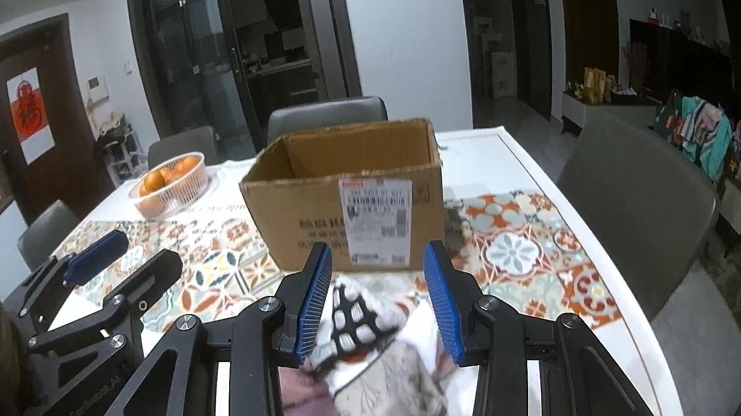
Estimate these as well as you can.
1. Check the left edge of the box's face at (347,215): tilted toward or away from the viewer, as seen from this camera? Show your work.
Normal (right, down, forward): [-0.12, 0.61, -0.78]
Result: Away from the viewer.
